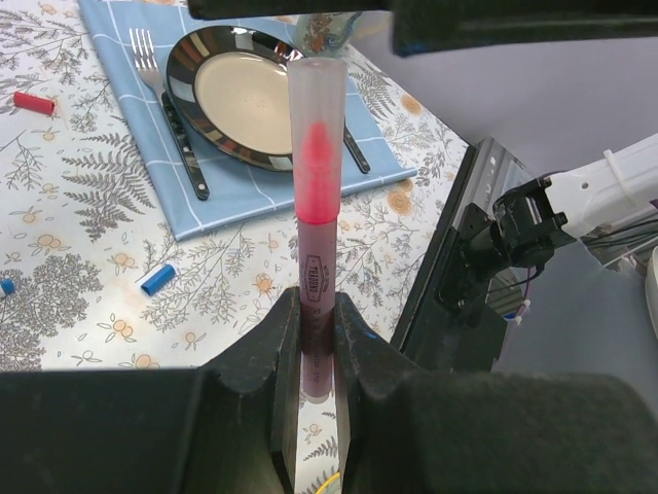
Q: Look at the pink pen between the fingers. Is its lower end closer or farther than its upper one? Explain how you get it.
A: Ends: lower column 316, row 401; upper column 319, row 58
Axis, upper to lower (right, down, forward): x=-0.02, y=0.85, z=0.53
Result: Farther
